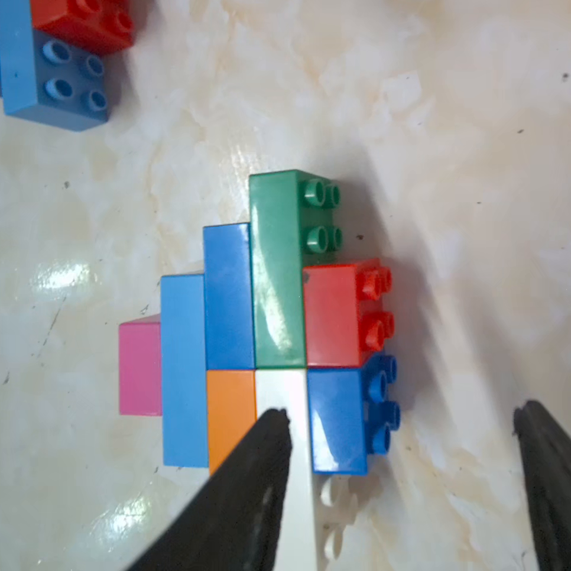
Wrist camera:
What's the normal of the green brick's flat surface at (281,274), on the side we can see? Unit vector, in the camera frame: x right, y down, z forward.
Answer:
x=-0.47, y=0.13, z=-0.87
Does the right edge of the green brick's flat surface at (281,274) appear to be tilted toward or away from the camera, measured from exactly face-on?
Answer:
toward
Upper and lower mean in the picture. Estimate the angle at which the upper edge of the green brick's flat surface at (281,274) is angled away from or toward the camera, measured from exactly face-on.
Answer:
7° toward
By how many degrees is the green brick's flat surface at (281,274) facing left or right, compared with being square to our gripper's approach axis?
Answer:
13° left
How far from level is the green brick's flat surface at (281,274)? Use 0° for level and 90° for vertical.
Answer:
2°
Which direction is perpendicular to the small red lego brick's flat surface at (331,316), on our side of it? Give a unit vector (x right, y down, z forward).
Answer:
x=-0.47, y=0.13, z=-0.88
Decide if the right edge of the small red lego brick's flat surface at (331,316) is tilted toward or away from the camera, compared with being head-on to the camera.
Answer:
toward
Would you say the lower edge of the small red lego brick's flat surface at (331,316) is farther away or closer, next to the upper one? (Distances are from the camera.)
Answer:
farther away
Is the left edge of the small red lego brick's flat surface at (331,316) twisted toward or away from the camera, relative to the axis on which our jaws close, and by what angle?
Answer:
11° away
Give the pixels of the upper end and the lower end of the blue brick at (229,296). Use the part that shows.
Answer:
(228,224) and (230,373)
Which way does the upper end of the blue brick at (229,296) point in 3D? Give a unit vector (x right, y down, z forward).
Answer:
x=-0.05, y=-0.99, z=-0.11
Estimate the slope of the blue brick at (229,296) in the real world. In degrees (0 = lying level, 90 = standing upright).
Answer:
1°
